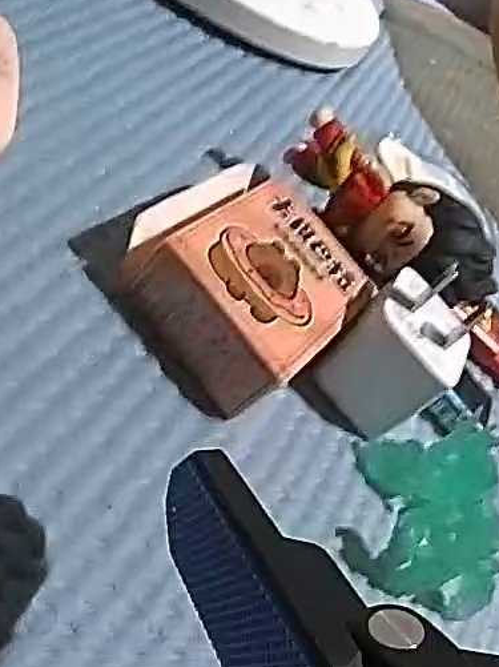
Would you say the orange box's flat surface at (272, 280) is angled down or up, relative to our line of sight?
Up.

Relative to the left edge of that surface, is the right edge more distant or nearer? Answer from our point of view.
More distant.

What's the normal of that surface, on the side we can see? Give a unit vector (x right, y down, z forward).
[0.59, -0.52, -0.62]

